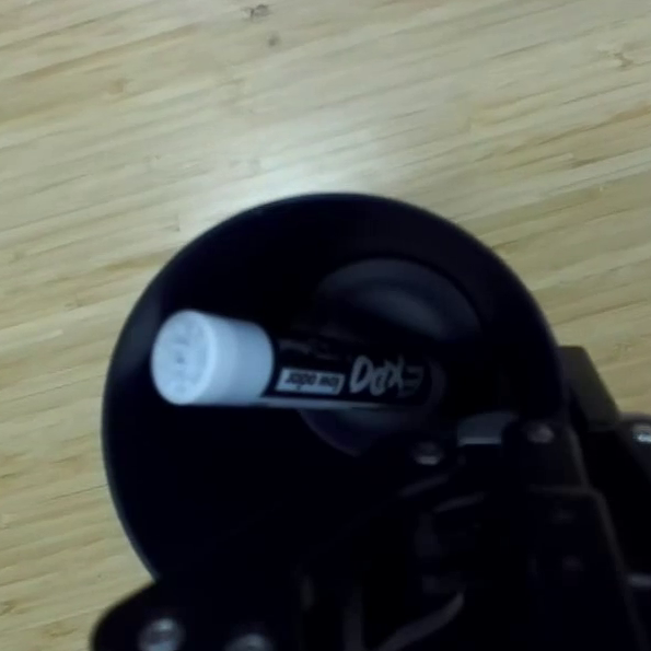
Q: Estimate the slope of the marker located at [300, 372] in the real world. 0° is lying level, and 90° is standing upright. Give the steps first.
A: Ends: right [443, 383]; left [150, 360]
Axis, left to right (right, down, forward): x=0.59, y=0.10, z=0.80
Up: x=-0.11, y=0.13, z=-0.99
Result: 57°
